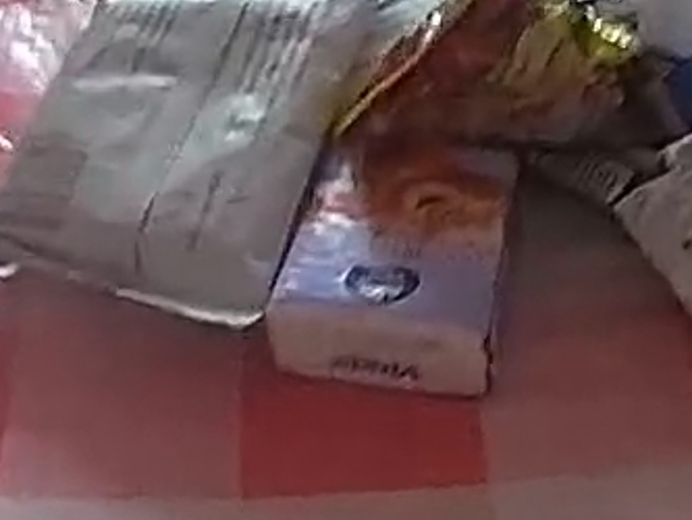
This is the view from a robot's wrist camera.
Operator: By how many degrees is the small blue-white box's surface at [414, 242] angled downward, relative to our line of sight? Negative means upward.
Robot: -47
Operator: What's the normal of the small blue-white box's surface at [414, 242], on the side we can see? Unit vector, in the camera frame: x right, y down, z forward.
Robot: x=0.03, y=-0.71, z=-0.70
